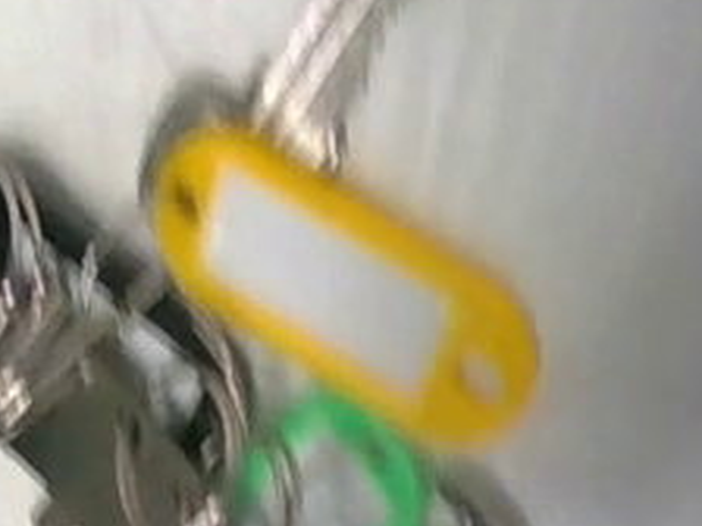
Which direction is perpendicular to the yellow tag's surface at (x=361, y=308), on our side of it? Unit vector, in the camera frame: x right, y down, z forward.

x=-0.53, y=0.37, z=-0.77

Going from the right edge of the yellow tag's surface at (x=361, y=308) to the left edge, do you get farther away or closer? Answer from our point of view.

Farther away

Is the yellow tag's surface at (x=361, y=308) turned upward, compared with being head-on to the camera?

No

